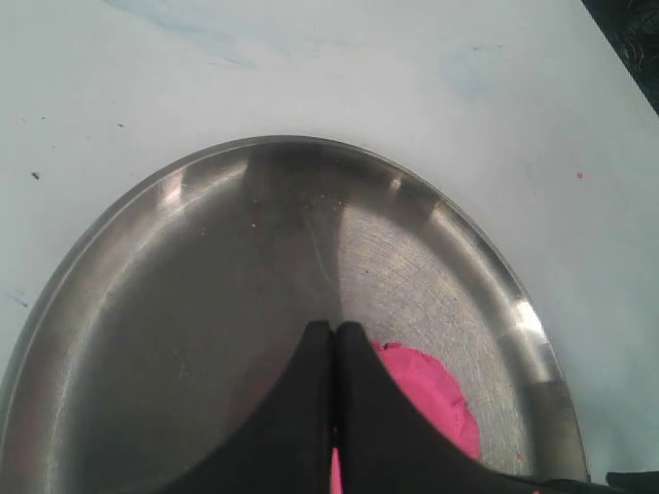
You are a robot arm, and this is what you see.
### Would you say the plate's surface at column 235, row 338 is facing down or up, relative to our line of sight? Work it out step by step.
Normal (right, down, forward): x=0.53, y=-0.35, z=-0.77
Result: Up

